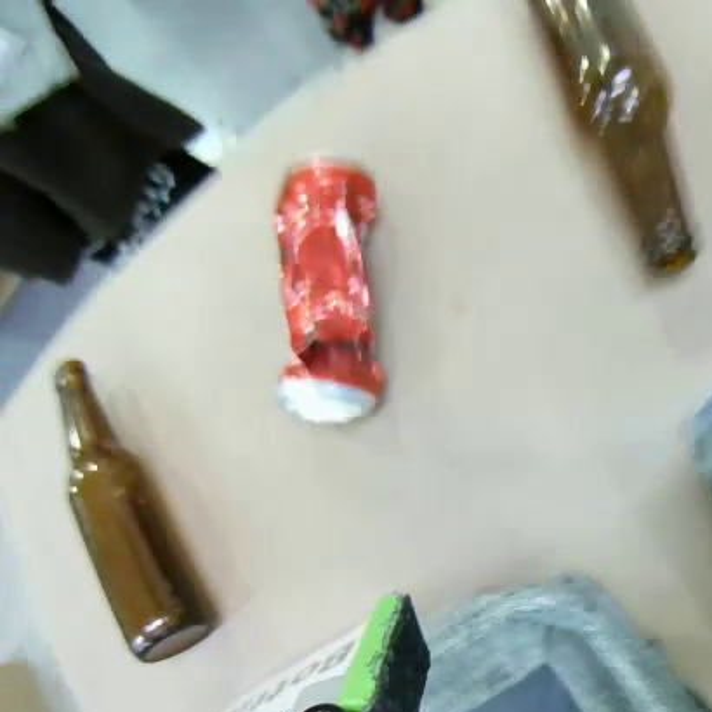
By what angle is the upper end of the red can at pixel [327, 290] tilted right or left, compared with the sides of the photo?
Left by 3 degrees.

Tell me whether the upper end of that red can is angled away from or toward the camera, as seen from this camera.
Away.

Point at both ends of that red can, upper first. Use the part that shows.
[323, 158] and [337, 422]

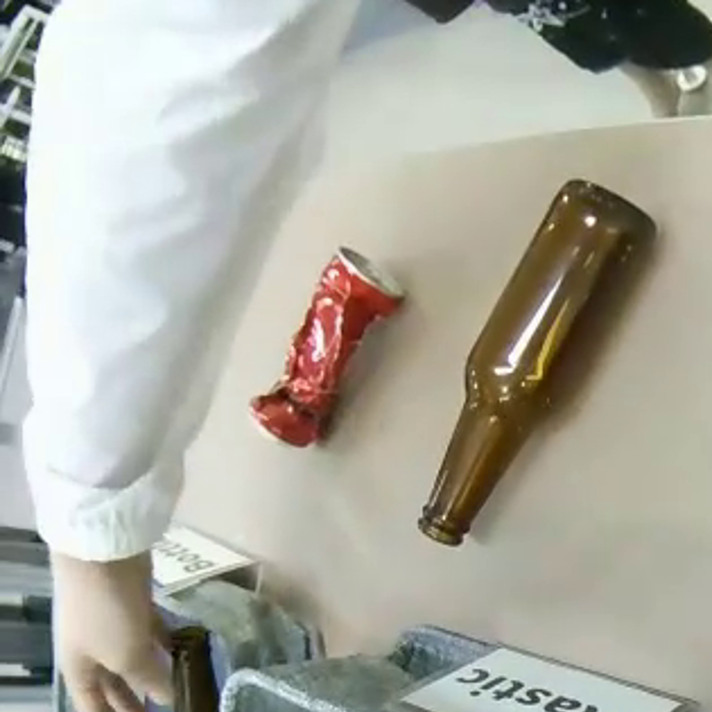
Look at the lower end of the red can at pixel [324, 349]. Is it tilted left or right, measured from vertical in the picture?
Left.

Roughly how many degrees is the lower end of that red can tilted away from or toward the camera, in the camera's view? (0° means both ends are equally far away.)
Away by 16 degrees.

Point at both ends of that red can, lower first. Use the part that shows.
[282, 441] and [369, 259]

